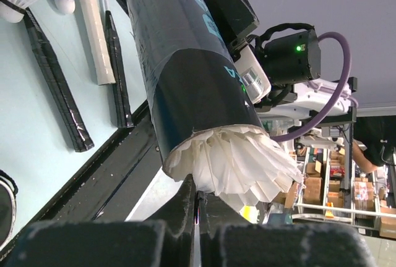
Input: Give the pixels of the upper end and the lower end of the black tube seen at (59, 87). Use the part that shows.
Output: (24, 9) and (86, 150)
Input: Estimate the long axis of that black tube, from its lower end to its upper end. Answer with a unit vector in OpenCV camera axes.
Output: [-0.23, -0.93, -0.30]
